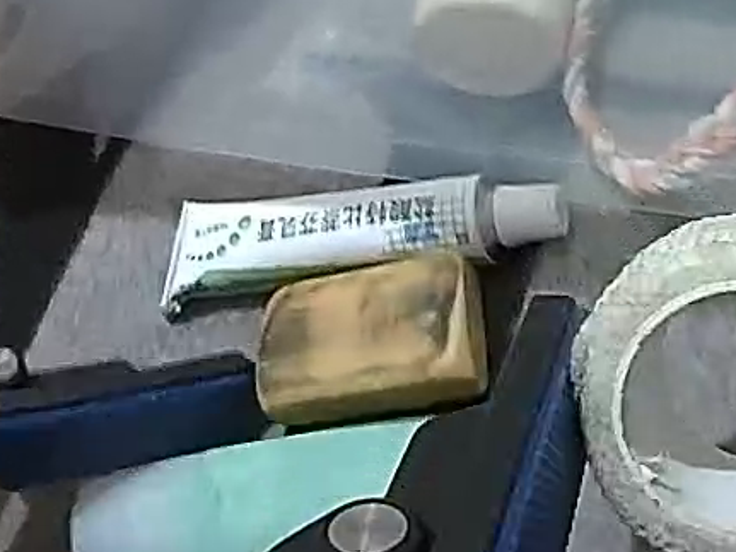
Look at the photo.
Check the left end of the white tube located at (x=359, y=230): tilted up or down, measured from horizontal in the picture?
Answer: down
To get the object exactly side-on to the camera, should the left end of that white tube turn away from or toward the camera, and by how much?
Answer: turn it 26 degrees toward the camera
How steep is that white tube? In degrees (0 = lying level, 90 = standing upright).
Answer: 0 degrees
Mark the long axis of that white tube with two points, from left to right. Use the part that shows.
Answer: (x=155, y=260) and (x=565, y=197)
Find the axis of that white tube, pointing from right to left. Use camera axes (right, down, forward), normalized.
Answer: x=-0.90, y=0.13, z=0.41
